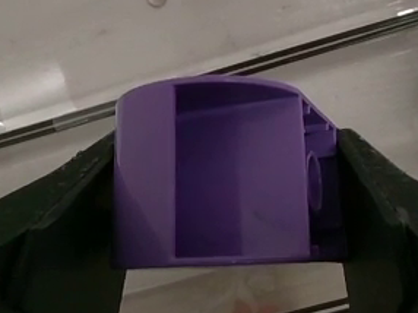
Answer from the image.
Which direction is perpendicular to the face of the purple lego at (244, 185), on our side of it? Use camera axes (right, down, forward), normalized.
(-0.17, -0.12, -0.98)

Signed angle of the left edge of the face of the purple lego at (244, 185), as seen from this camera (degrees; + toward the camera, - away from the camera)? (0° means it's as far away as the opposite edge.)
-6

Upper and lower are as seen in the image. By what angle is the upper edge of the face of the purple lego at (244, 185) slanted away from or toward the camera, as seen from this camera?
Away by 4°

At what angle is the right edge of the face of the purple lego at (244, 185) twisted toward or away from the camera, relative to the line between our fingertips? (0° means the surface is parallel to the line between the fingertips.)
Toward by 5°

